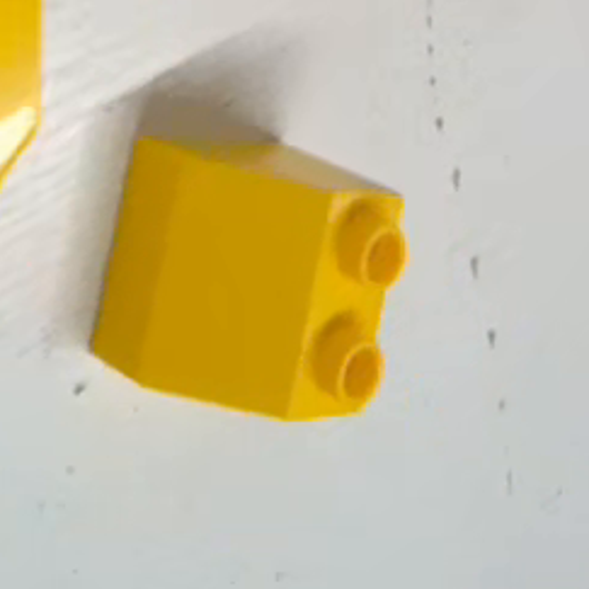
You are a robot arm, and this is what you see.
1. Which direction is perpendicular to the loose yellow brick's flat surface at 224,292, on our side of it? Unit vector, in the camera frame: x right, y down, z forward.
(-0.26, 0.25, -0.93)
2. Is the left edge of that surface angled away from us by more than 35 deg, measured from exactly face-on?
Nope.
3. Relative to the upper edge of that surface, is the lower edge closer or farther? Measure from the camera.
Farther.
